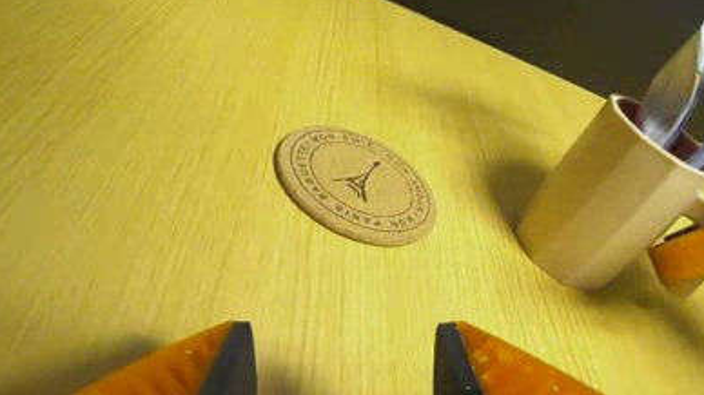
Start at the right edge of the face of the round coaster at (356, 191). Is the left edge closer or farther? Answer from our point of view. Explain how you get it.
Normal (right, down, forward): x=0.44, y=-0.66, z=-0.61
Result: Closer
